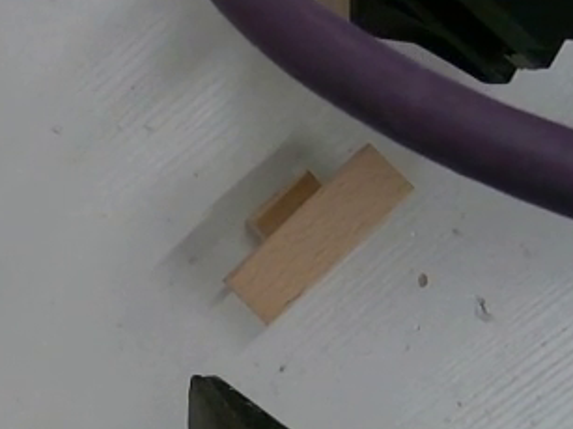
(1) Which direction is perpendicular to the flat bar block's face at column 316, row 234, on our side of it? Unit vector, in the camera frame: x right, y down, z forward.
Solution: [0.16, -0.06, -0.99]
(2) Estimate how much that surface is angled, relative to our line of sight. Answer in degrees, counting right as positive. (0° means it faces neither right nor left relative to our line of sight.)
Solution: 11
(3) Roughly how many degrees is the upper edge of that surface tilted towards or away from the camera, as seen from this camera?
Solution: 2° away from the camera.
